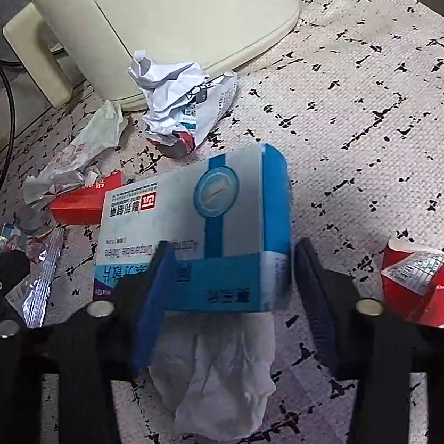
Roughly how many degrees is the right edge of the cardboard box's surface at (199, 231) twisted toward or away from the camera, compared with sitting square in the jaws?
36° toward the camera

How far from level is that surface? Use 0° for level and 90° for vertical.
18°

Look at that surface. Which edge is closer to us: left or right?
the right edge

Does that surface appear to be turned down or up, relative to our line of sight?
up

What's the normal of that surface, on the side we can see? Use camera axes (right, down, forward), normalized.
x=-0.61, y=-0.24, z=-0.76

